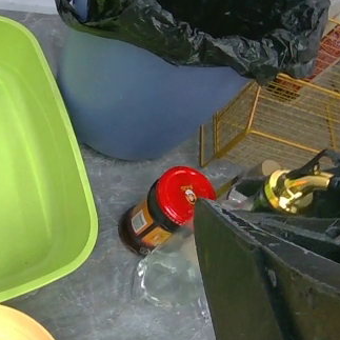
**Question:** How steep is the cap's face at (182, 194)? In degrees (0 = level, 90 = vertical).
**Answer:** 2 deg

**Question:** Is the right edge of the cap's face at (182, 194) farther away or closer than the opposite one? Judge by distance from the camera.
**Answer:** farther away

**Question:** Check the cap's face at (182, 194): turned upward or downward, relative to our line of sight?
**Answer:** up

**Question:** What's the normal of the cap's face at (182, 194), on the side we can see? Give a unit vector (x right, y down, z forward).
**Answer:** x=0.40, y=-0.42, z=-0.81

